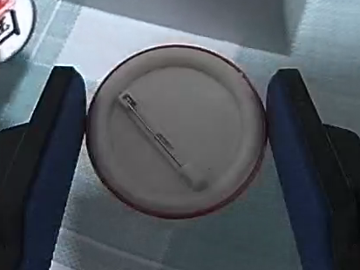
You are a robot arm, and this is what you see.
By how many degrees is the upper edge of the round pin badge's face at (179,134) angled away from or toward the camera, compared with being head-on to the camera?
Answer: away from the camera by 11°
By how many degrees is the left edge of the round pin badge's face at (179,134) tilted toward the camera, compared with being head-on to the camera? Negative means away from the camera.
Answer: 2
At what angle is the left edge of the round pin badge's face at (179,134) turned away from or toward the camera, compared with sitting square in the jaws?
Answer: toward the camera by 2°
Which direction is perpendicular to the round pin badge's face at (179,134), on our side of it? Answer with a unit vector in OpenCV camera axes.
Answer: [0.04, -0.19, -0.98]
